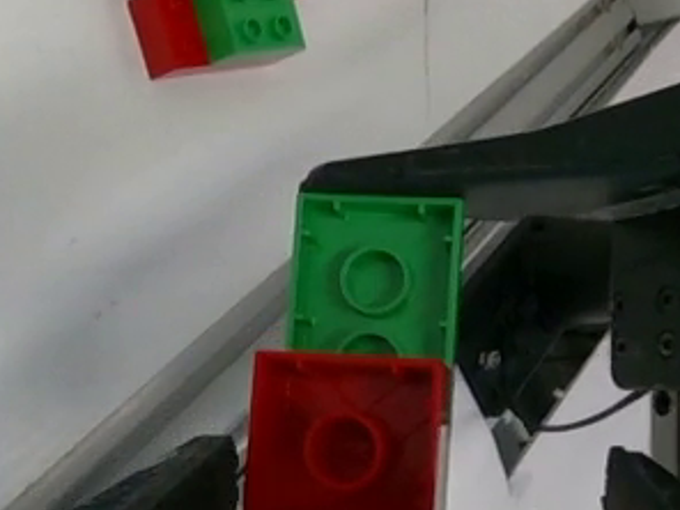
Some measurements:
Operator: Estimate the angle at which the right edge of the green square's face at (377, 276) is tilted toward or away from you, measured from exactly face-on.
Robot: Toward by 6 degrees
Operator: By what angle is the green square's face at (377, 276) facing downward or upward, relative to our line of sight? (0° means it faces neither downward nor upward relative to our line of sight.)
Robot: Up by 11 degrees
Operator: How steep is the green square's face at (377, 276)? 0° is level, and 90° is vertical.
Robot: 51 degrees
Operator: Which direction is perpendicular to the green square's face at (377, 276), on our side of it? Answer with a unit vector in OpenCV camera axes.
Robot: (-0.14, -0.21, -0.97)
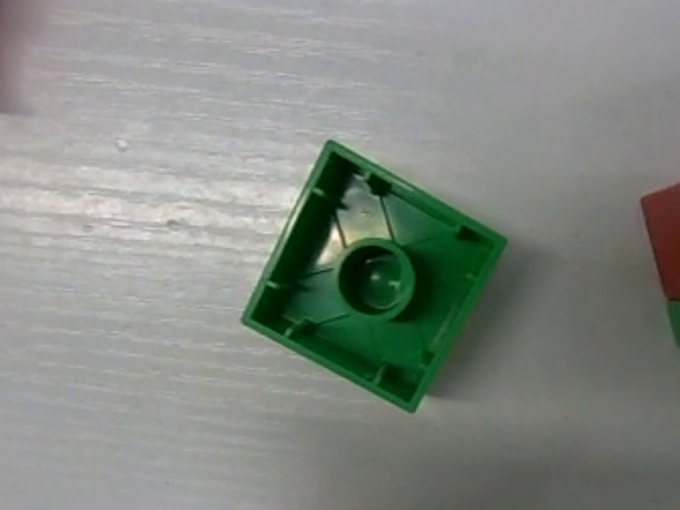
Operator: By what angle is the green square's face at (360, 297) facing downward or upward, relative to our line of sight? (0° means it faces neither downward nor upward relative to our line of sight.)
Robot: Up by 2 degrees
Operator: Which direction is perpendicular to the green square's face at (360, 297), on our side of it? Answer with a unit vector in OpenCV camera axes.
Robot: (-0.05, -0.08, -1.00)
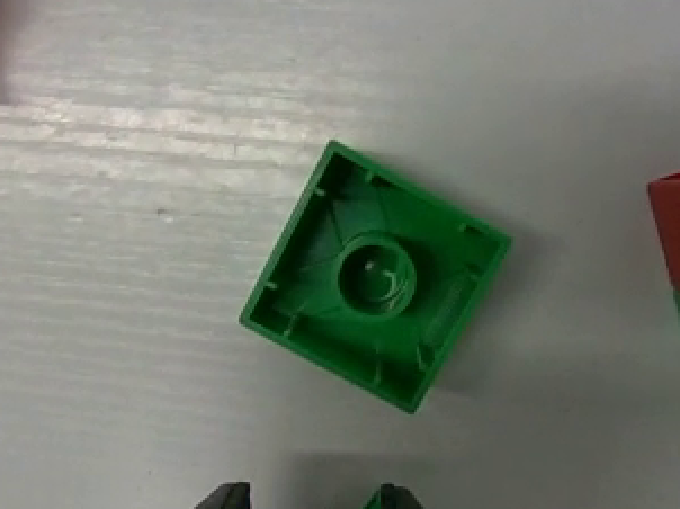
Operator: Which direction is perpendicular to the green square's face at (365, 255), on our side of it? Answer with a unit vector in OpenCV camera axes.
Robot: (-0.06, 0.07, -1.00)
